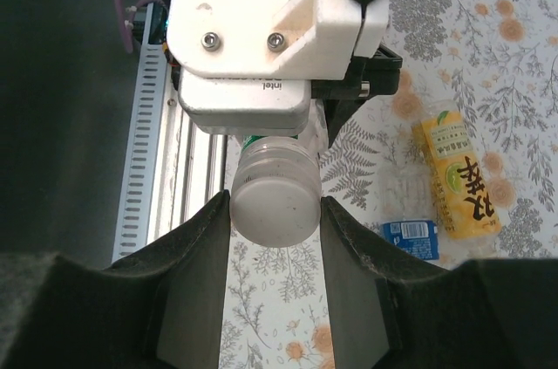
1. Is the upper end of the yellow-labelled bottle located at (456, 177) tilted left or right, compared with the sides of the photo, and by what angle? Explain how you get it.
Ends: upper (430, 104); lower (483, 256)
Result: Left by 19 degrees.
